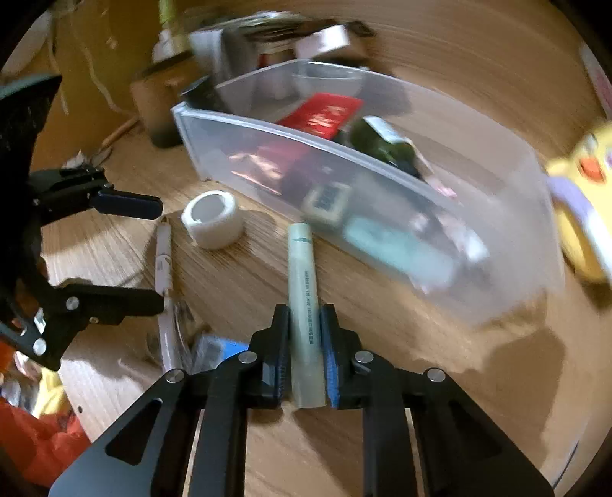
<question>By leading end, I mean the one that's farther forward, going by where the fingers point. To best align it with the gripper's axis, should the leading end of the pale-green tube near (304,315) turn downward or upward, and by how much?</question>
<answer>turn it 45° down</answer>
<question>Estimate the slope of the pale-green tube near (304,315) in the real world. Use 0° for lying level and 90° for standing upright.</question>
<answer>2°</answer>
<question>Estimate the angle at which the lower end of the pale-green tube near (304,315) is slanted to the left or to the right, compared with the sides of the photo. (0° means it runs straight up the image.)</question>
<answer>3° right</answer>
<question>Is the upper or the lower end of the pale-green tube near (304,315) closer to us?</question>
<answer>lower</answer>
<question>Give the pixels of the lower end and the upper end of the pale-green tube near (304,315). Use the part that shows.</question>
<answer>(309,407) and (298,223)</answer>
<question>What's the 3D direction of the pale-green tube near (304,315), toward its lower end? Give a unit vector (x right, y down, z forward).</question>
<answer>[0.06, 0.85, -0.52]</answer>
